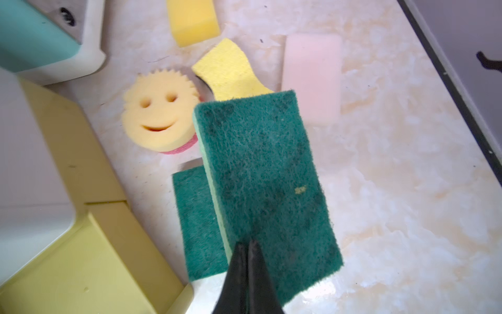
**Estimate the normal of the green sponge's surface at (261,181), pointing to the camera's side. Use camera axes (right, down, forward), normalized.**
(0.38, -0.20, -0.90)

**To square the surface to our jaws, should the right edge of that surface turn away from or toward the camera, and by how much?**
turn it 21 deg toward the camera

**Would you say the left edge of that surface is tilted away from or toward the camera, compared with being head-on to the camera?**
toward

